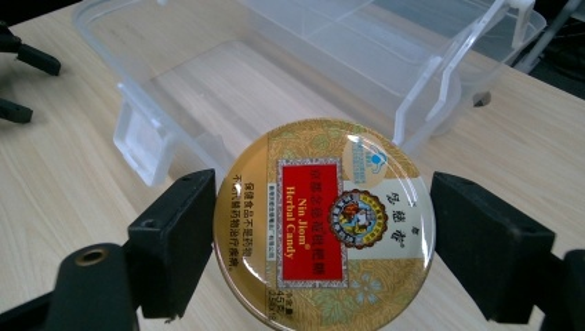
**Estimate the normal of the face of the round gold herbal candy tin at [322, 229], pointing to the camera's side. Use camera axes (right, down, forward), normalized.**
x=-0.06, y=-0.29, z=-0.95

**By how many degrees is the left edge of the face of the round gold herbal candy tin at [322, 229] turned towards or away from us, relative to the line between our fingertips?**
away from us by 4°

